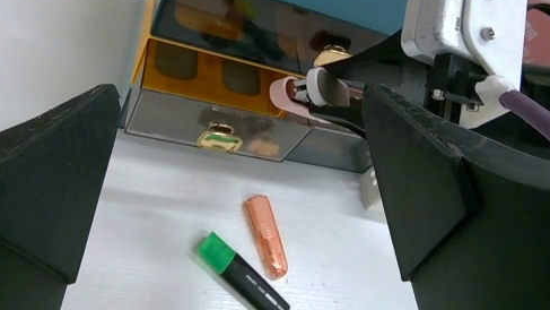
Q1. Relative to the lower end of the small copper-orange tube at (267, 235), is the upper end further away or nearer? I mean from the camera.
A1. Further away

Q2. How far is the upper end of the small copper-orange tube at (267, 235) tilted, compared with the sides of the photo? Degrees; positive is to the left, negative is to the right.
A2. 17

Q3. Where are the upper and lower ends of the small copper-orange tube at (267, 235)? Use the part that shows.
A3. (254, 196) and (280, 278)

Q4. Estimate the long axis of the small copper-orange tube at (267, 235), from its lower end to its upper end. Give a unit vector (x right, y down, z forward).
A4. [-0.32, -0.89, 0.31]

